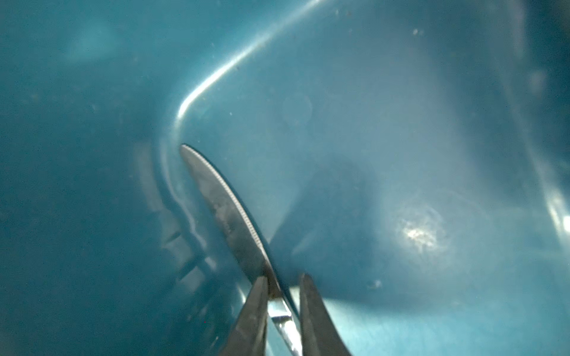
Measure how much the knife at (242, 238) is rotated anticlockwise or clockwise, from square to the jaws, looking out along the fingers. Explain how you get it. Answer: Ends: upper (187, 142); lower (306, 350)
Axis, lower to upper (right, down, forward): x=-0.50, y=-0.86, z=-0.08
Fingers: x=-0.03, y=-0.47, z=0.88
Result: 33 degrees anticlockwise
